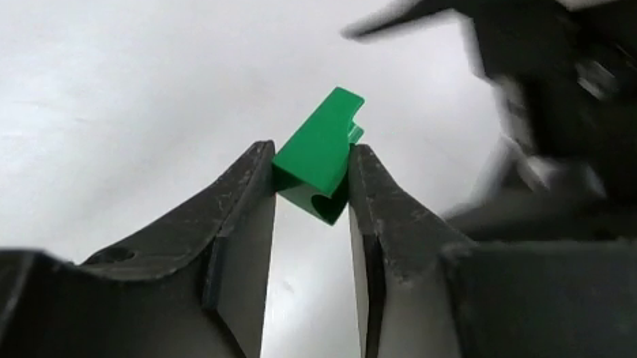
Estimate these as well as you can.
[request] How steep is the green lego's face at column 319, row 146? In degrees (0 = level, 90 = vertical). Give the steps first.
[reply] Normal (right, down, forward): [0.01, -0.50, -0.87]
Up: [0.59, -0.22, -0.78]
Result: 37°
